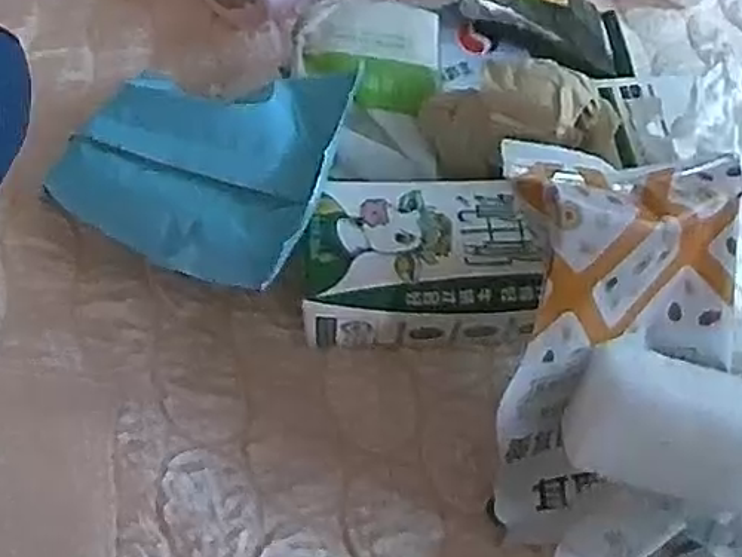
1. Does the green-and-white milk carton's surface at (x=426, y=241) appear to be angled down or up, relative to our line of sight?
Up.
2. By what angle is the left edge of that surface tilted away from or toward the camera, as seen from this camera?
4 deg toward the camera.
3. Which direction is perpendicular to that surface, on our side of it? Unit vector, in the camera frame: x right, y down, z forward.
[0.02, -0.50, -0.86]
